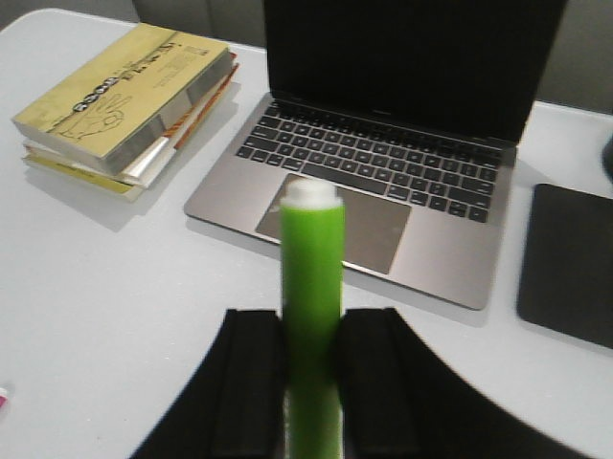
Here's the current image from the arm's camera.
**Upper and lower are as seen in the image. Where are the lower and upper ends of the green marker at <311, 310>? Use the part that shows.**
<311, 458> and <311, 179>

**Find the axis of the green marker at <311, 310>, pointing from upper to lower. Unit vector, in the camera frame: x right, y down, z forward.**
(0.00, 0.95, 0.32)

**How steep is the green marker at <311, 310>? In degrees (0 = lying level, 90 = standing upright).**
55 degrees

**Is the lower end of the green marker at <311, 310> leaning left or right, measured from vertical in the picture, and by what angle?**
0 degrees

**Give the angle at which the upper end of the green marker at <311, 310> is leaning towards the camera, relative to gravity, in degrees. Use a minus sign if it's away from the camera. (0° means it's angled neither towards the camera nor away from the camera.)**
-35

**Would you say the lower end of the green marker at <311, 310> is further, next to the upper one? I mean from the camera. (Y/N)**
Y

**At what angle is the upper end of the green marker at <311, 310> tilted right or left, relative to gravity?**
6 degrees right

